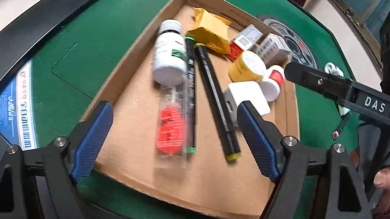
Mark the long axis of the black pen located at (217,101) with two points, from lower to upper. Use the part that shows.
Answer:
(234,160) and (197,42)
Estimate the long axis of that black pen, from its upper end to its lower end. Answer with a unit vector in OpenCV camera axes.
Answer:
[0.24, 0.92, -0.32]
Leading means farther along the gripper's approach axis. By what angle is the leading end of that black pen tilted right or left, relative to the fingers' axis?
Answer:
13 degrees left.
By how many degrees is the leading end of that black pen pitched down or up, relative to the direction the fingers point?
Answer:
37 degrees up.
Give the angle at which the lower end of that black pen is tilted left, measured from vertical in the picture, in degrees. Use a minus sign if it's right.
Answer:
-18
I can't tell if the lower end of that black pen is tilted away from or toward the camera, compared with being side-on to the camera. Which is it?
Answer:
Toward the camera.
